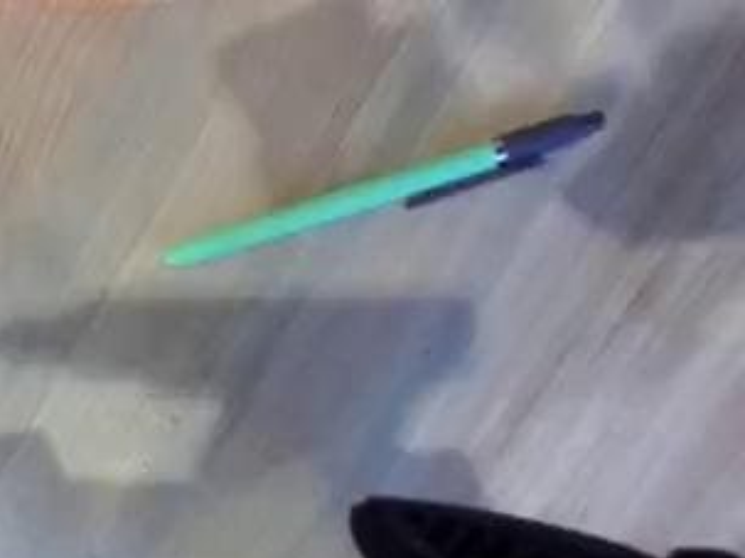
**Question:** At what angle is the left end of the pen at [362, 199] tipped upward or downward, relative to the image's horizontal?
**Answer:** down by 17 degrees

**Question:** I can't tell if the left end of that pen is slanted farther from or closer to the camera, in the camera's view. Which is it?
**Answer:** closer

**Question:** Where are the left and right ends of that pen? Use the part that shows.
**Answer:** [164, 259] and [605, 126]

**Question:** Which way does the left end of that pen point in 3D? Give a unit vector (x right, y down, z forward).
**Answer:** x=-0.94, y=0.25, z=-0.22

